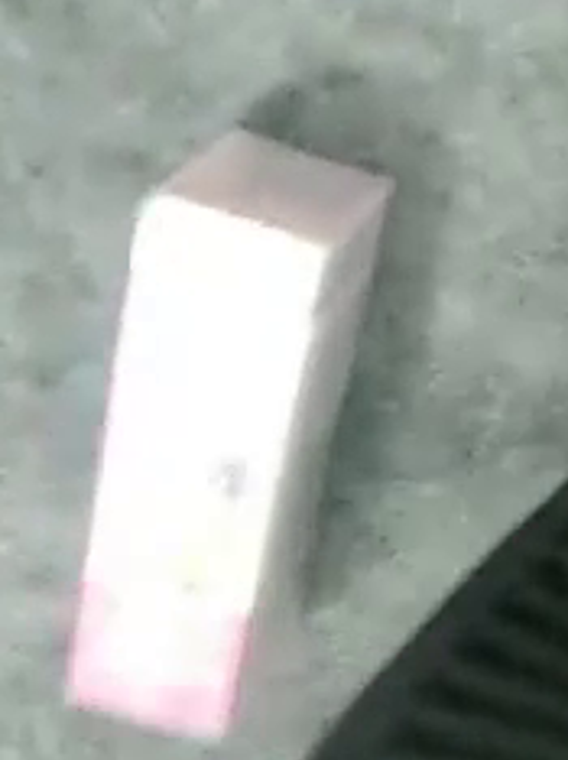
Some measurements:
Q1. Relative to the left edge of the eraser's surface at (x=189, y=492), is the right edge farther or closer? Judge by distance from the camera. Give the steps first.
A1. Normal (right, down, forward): (-0.39, 0.50, -0.77)
Result: closer

